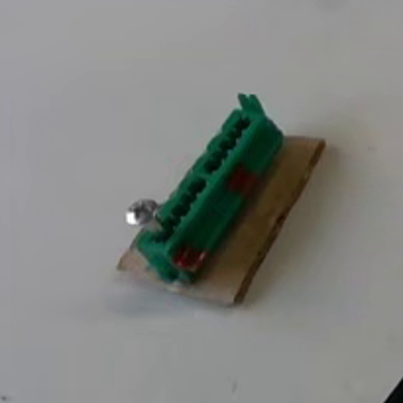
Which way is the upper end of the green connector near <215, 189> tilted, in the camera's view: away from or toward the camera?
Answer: away
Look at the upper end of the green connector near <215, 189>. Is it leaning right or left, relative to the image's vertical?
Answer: right
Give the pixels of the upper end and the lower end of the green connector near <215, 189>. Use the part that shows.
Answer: <272, 108> and <156, 276>
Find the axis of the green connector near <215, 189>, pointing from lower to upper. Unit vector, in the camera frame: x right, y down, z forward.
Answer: (0.49, -0.77, 0.41)
